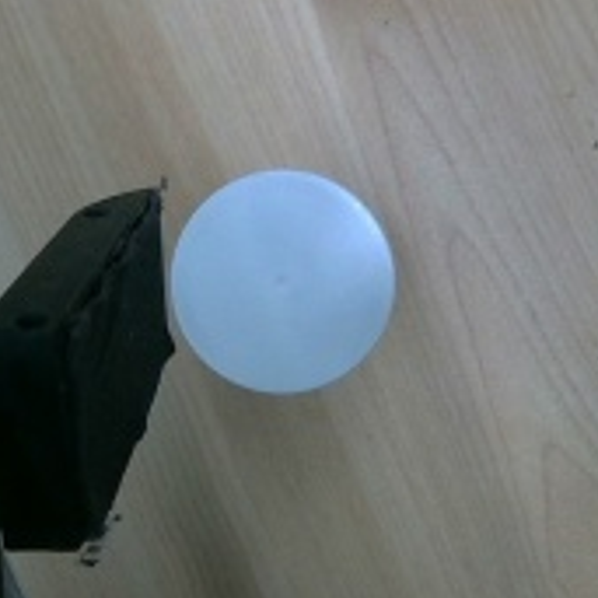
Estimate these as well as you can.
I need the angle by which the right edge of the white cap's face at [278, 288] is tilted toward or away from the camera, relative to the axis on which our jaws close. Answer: Toward the camera by 1 deg.
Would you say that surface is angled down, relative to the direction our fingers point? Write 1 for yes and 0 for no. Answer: 0
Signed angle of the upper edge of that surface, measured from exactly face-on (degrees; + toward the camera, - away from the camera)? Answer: 6
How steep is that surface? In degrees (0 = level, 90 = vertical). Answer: 3 deg.
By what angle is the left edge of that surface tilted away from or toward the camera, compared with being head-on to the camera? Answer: Away from the camera by 4 deg.
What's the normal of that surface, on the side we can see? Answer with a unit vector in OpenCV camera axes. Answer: [-0.05, 0.11, -0.99]
